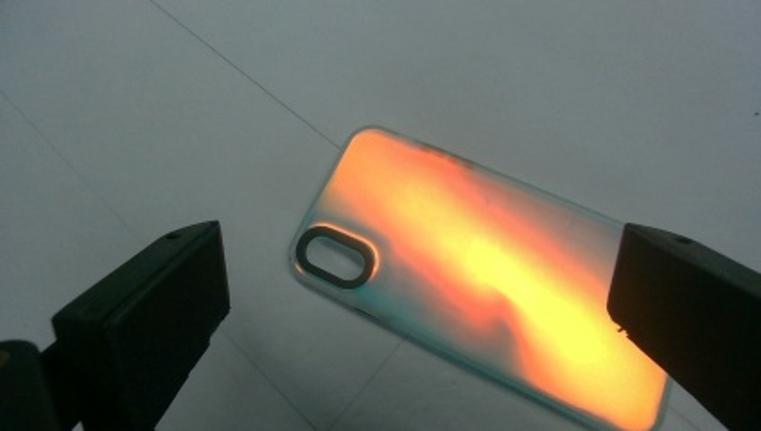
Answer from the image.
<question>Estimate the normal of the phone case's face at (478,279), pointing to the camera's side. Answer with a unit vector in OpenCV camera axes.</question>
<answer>(-0.07, -0.31, -0.95)</answer>
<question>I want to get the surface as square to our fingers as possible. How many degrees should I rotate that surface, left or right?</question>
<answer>turn it 5° right</answer>
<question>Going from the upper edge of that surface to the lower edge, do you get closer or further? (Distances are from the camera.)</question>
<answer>closer</answer>
